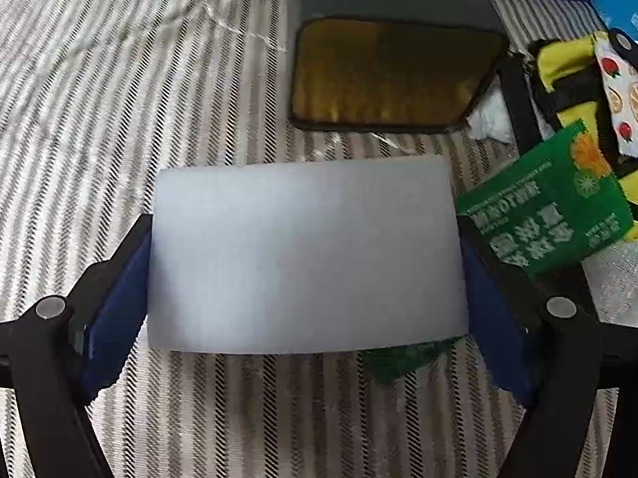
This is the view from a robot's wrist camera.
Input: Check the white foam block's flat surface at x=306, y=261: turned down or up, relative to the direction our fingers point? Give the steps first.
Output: Normal (right, down, forward): x=0.05, y=-0.16, z=-0.99
Fingers: x=-0.04, y=-0.54, z=0.84
Result: Up.
